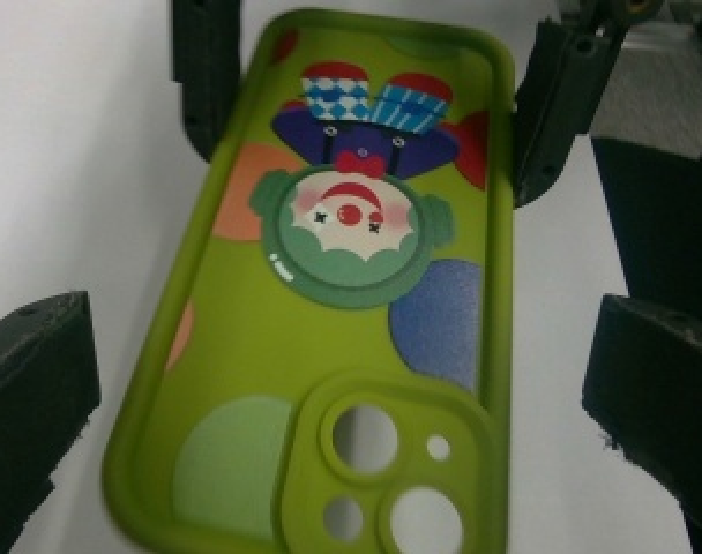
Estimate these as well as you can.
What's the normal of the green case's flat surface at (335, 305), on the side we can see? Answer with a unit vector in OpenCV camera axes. (0.09, -0.44, -0.89)
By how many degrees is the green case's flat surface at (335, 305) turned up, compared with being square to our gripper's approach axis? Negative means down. 44
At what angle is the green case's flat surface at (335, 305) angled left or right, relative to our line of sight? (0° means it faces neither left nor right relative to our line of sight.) 4 degrees right
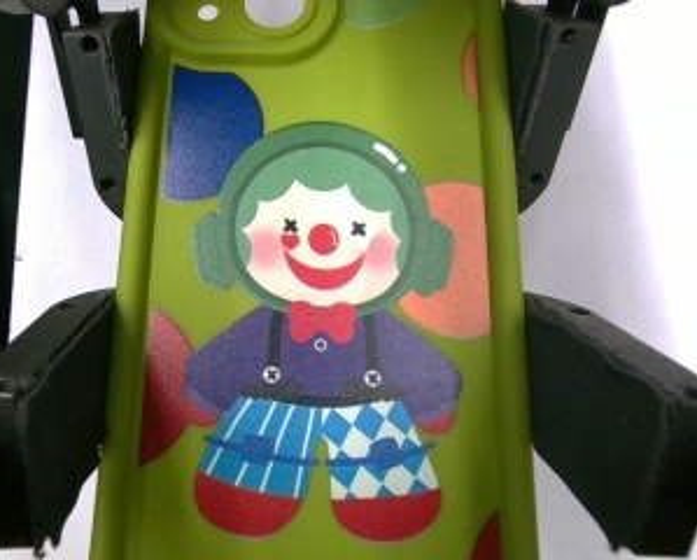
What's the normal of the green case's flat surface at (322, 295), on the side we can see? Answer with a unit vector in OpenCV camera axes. (0.13, -0.14, -0.98)
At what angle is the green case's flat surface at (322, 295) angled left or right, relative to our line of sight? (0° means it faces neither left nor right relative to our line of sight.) 5 degrees right
